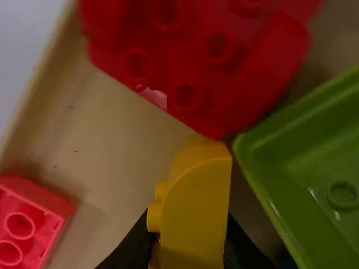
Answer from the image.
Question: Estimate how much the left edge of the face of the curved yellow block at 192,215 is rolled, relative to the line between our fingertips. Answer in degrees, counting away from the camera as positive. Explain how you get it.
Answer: Normal (right, down, forward): (-0.03, 0.19, -0.98)
Line between the fingertips: (1.00, -0.01, -0.03)
Result: 0

